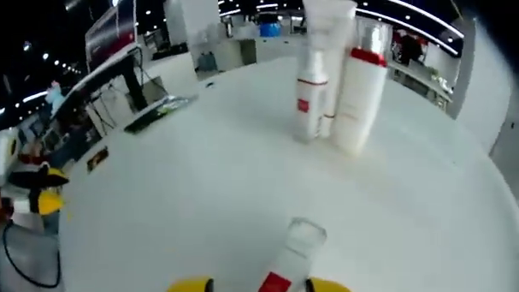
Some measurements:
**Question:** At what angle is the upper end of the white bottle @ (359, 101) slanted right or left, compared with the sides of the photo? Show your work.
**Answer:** Ends: upper (370, 50); lower (343, 151)
Result: right by 14 degrees

